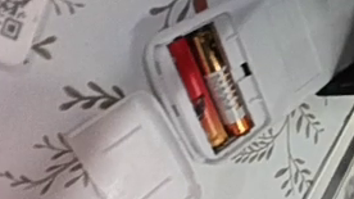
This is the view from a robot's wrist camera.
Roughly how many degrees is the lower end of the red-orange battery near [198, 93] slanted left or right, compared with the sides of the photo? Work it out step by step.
Ends: lower [221, 146]; upper [176, 40]
Result: 23° right

